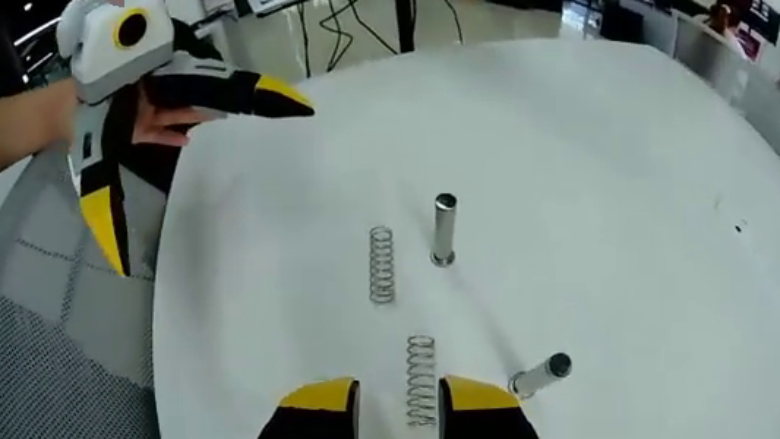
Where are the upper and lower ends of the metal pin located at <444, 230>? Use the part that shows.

<445, 193> and <441, 266>

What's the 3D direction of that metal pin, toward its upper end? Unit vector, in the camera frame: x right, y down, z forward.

[-0.11, -0.61, -0.78]

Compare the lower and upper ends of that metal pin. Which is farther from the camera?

The lower end

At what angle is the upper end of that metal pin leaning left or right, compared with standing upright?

0 degrees

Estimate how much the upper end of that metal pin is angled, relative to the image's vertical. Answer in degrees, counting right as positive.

3

